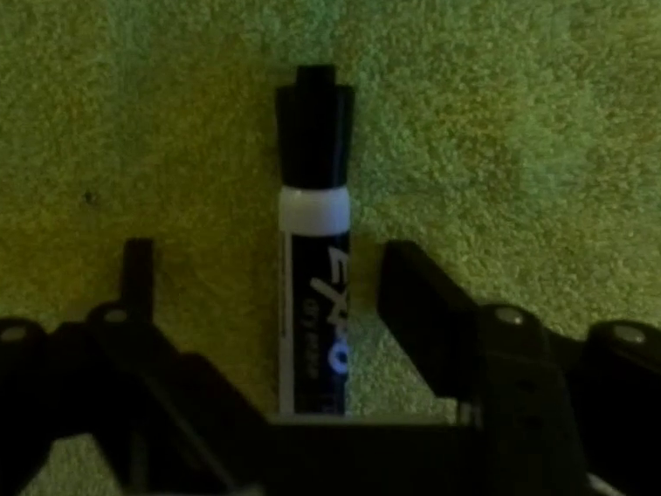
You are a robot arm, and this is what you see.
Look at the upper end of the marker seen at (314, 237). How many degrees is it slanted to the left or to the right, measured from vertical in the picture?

To the left by 1°.

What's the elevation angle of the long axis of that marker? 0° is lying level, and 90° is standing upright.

4°.

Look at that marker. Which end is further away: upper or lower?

The lower end.

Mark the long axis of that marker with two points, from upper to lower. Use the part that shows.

(312, 65) and (316, 416)

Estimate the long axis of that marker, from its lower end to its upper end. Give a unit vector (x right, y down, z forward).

[0.01, -0.97, -0.25]

